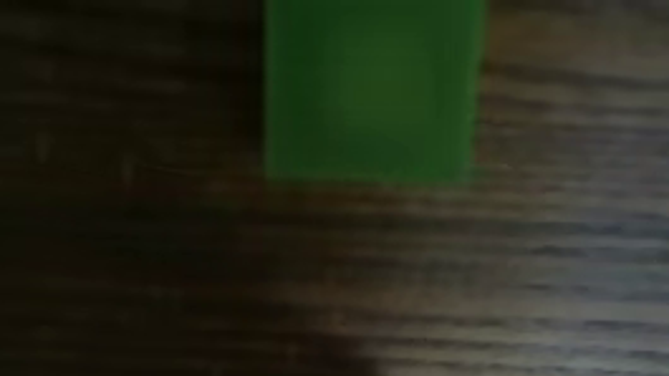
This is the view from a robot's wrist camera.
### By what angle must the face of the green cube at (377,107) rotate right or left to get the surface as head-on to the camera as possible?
turn it left by 7°

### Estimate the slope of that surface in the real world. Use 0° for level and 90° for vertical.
1°

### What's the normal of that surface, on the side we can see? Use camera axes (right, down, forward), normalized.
[0.07, 0.09, -0.99]

